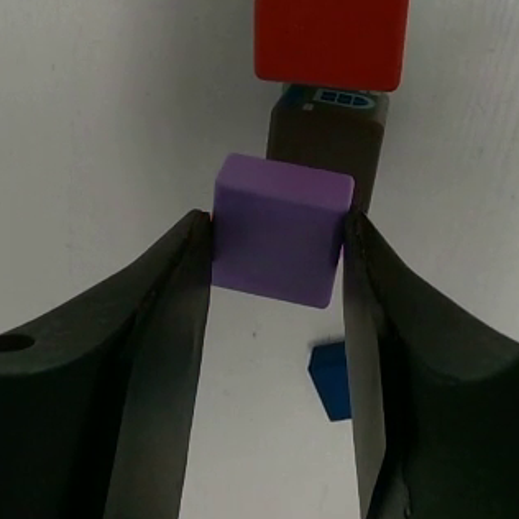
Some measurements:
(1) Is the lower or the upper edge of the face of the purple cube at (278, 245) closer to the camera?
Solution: Upper
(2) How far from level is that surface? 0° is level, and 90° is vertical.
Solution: 4 degrees
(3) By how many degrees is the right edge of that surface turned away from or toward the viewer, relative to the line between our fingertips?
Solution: 7 degrees toward
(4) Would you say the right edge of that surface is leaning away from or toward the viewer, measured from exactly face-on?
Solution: Toward
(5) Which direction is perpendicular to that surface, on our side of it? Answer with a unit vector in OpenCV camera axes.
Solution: x=-0.18, y=0.57, z=-0.80
